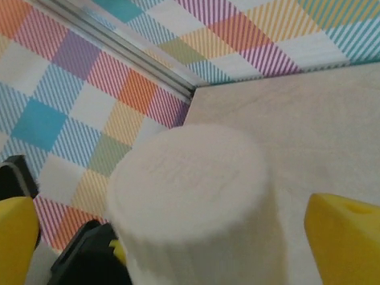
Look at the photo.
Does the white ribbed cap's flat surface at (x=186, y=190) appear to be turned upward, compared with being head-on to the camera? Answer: yes
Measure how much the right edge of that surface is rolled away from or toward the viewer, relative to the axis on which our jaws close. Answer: toward the viewer by 12 degrees
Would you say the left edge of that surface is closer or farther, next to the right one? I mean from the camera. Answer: farther
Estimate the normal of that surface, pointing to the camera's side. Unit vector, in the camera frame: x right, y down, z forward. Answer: [-0.17, -0.78, -0.60]
